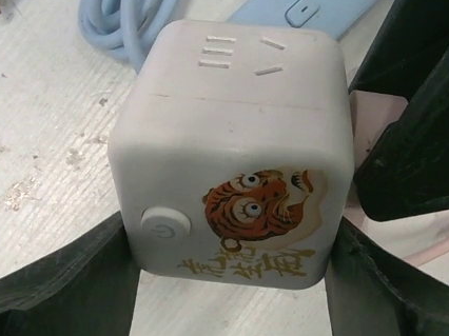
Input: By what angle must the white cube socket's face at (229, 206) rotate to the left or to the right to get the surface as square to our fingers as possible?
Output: turn it right by 2 degrees
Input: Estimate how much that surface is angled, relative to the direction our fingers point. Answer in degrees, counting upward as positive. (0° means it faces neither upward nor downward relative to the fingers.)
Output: 11
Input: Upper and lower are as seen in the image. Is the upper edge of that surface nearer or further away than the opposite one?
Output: nearer
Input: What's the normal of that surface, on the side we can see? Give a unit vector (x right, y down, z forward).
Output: x=-0.09, y=0.64, z=-0.76
